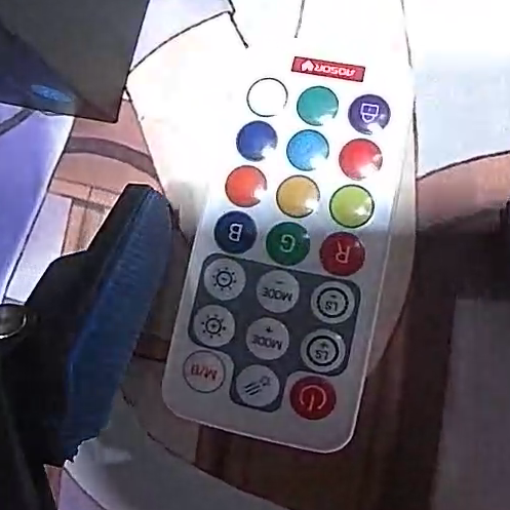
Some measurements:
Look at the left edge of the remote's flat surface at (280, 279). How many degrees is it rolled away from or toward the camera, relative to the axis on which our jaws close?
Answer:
5° away
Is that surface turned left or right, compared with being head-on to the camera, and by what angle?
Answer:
10° left
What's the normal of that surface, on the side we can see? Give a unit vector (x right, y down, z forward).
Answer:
(-0.20, -0.02, -0.98)
